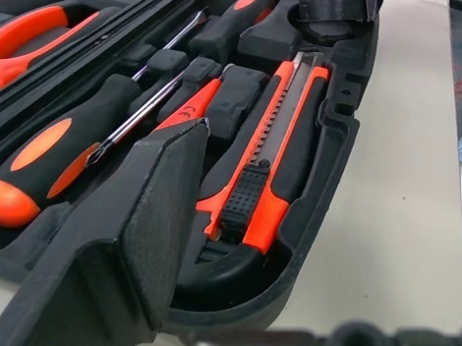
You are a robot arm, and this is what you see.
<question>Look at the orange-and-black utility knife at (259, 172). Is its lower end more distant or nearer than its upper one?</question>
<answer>Nearer.</answer>
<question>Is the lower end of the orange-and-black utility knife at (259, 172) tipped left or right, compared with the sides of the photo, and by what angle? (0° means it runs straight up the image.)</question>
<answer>Left by 24 degrees.</answer>
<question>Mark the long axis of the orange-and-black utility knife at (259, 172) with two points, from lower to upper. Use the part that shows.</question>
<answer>(198, 309) and (314, 50)</answer>
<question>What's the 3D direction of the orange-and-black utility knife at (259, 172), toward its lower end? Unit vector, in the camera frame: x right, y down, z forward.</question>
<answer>x=-0.37, y=0.74, z=-0.56</answer>
